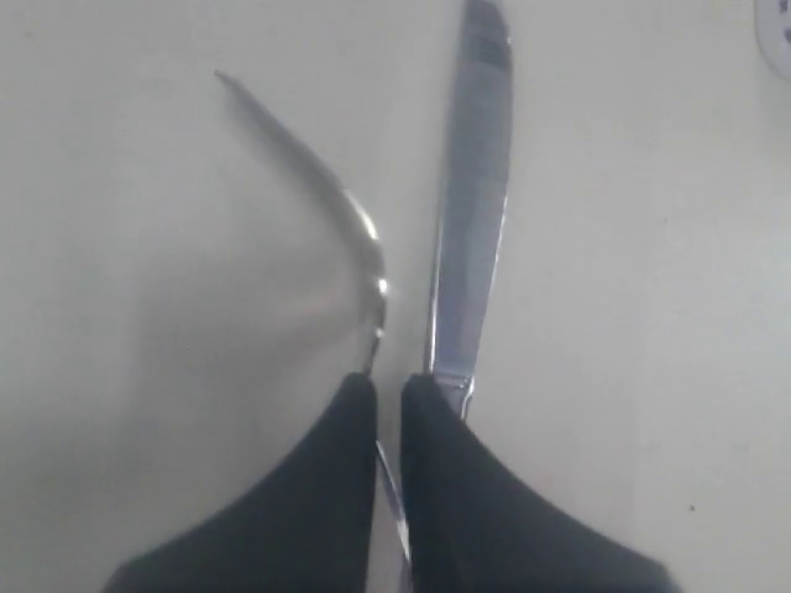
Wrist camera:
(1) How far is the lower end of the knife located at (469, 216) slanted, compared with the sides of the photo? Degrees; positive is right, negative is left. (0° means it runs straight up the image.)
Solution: -7
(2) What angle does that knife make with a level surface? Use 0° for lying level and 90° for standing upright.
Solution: 1°
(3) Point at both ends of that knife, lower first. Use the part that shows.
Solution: (446, 416) and (495, 0)
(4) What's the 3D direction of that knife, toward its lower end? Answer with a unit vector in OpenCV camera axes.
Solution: [-0.12, 0.99, -0.02]
